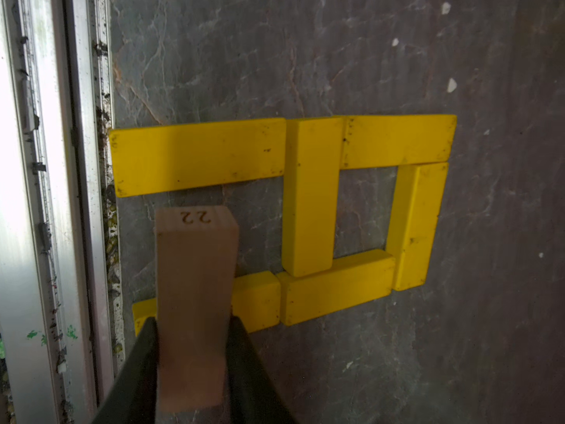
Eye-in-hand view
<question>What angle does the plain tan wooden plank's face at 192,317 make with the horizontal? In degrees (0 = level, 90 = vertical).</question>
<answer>10 degrees</answer>
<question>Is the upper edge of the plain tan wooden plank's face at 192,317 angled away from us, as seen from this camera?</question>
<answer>No</answer>
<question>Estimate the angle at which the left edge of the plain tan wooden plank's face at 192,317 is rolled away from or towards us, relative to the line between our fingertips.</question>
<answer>8 degrees towards</answer>
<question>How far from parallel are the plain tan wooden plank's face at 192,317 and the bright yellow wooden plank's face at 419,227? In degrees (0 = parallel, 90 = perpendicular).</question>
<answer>9 degrees</answer>
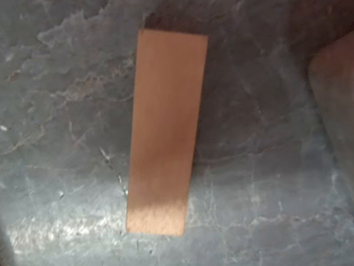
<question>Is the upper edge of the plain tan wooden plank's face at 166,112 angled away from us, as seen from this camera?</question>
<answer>No</answer>
